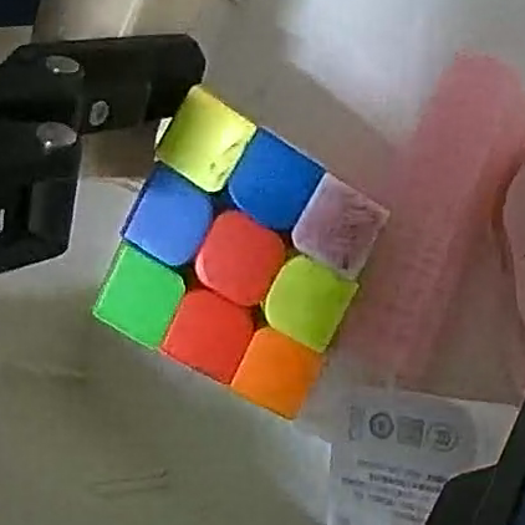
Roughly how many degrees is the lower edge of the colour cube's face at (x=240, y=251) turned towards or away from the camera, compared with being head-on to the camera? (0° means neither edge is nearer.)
2° away
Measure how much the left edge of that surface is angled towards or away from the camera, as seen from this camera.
8° away
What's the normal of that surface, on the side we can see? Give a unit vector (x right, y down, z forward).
[-0.12, 0.05, -0.99]
